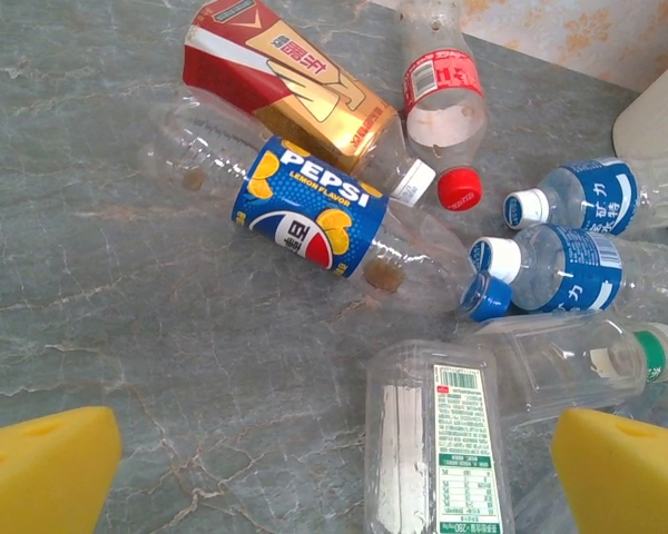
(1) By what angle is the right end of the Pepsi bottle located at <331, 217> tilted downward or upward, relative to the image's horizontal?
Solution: downward by 30°
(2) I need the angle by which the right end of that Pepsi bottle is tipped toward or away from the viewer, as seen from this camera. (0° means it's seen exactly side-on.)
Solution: away from the viewer by 5°
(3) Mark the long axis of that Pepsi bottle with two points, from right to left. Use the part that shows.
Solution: <501, 317> and <153, 113>
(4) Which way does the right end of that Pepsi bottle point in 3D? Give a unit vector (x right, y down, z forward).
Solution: [0.86, 0.49, 0.14]
